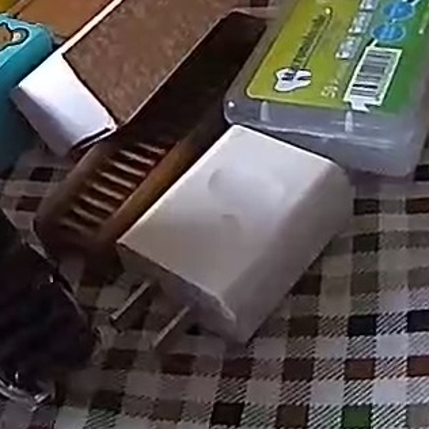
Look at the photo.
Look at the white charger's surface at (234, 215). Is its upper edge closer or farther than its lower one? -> Farther
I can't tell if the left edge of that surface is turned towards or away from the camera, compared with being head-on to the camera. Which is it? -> Away from the camera
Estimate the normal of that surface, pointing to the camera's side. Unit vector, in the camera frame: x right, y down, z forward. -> x=-0.20, y=-0.62, z=-0.76
